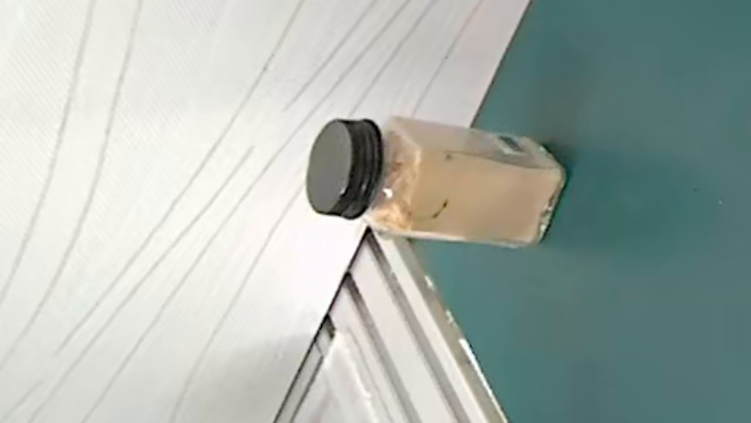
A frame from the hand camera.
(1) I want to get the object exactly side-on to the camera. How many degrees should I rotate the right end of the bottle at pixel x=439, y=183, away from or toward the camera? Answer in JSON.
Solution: {"turn": "toward", "degrees": 25}
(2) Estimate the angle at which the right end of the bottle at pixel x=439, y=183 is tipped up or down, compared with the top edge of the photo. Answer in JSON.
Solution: {"direction": "down", "degrees": 11}
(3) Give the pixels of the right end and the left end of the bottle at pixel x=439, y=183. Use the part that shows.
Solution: x=560, y=207 and x=308, y=157
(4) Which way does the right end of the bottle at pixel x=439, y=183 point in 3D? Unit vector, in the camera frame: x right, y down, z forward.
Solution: (0.90, 0.20, 0.38)
